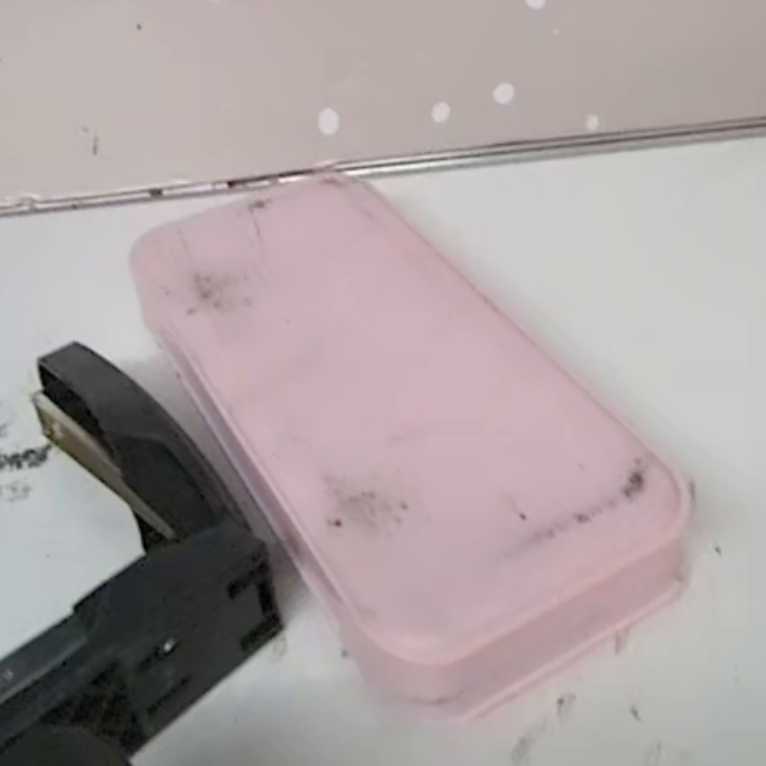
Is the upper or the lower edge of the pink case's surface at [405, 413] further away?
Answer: The upper edge.
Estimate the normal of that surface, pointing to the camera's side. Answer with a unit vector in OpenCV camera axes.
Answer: (-0.10, -0.77, -0.63)
